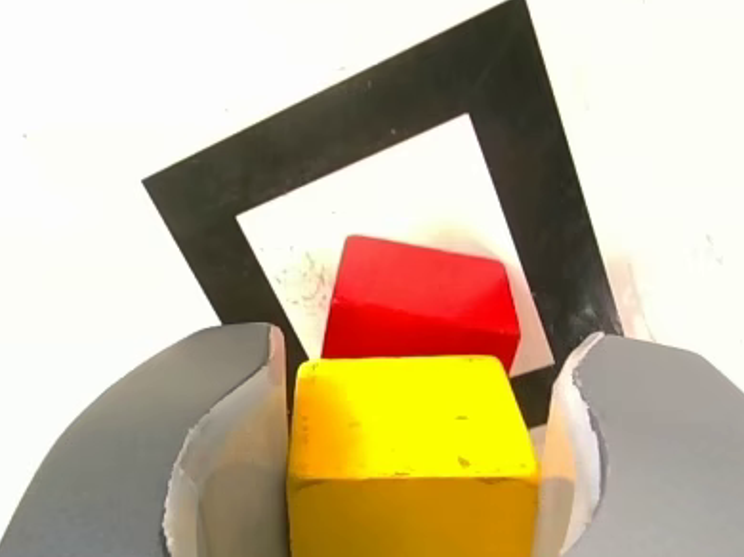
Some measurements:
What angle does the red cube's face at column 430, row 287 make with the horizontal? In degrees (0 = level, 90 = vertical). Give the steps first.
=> Normal (right, down, forward): [0.15, -0.89, -0.43]
Up: [-0.04, 0.39, -0.92]
Result: 87 degrees
